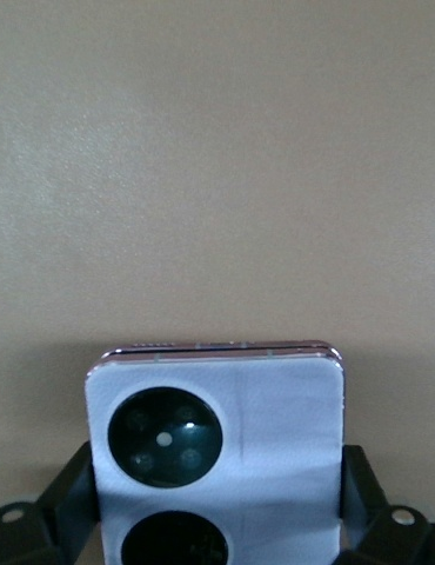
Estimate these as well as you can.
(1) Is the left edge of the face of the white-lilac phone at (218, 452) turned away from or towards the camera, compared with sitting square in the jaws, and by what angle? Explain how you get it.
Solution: Normal (right, down, forward): x=0.00, y=0.18, z=-0.98
Line between the fingertips: x=1.00, y=-0.02, z=-0.08
Result: 4° towards the camera
